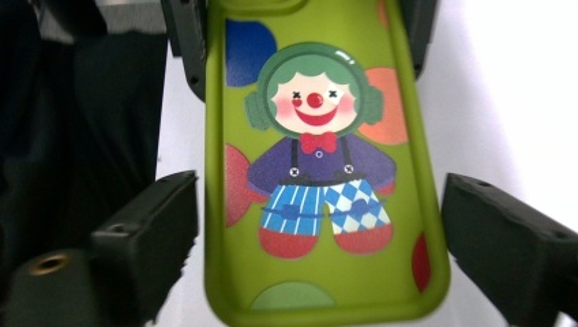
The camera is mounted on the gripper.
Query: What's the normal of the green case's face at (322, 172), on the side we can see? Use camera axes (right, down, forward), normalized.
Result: (0.01, -0.26, -0.96)
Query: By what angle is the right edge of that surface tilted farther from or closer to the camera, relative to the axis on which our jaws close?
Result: 0 degrees
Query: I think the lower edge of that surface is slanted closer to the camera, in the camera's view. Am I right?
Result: yes
